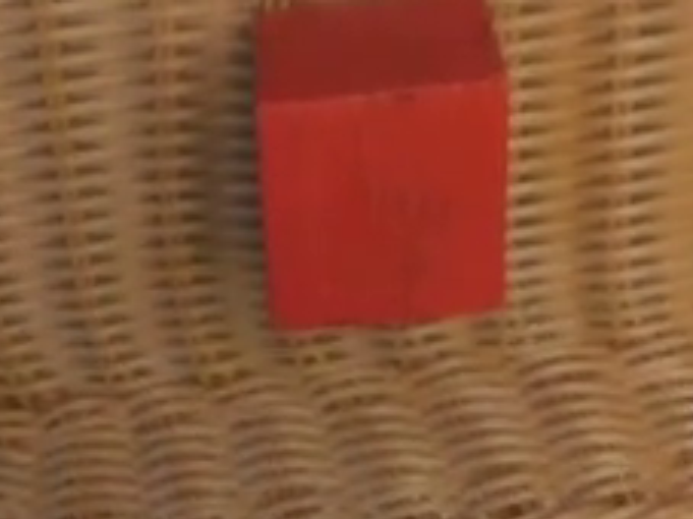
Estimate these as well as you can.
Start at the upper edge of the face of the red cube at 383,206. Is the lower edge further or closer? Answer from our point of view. further
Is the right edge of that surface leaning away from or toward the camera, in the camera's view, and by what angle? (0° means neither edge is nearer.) away from the camera by 3 degrees
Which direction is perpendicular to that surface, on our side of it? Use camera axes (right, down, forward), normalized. x=0.02, y=0.52, z=-0.85
